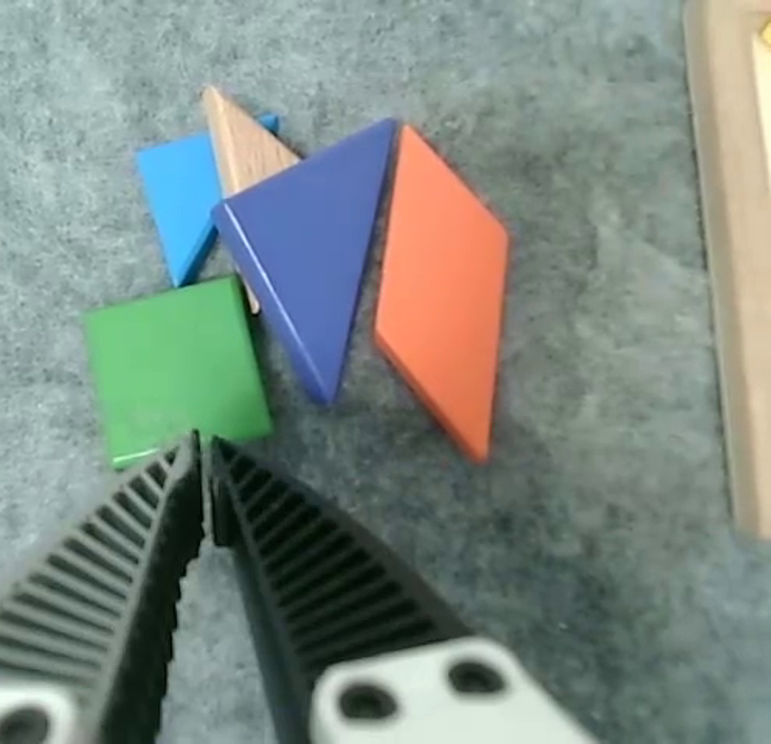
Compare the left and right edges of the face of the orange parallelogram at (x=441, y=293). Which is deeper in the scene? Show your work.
Normal (right, down, forward): [0.07, -0.20, -0.98]
Result: Right.
